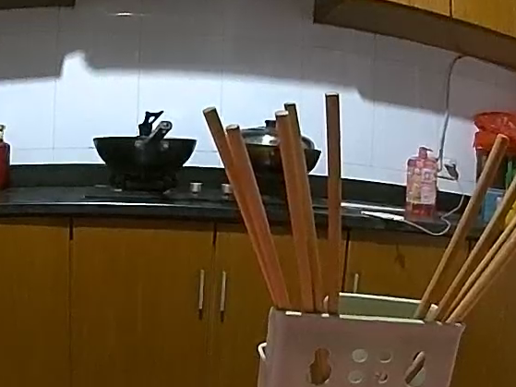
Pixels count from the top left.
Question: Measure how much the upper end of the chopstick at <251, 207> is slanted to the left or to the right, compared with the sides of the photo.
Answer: left by 18 degrees

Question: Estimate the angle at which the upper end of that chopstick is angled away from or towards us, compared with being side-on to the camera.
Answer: towards by 29 degrees

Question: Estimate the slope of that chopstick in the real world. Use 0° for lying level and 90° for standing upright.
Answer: 57 degrees

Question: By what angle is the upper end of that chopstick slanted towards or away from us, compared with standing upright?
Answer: towards by 27 degrees

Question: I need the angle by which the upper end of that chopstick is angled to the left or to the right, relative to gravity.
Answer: left by 21 degrees

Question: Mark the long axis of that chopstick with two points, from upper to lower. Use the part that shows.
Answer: <216, 105> and <282, 310>

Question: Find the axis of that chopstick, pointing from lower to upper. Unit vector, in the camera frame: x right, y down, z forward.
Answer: [-0.26, -0.86, -0.45]

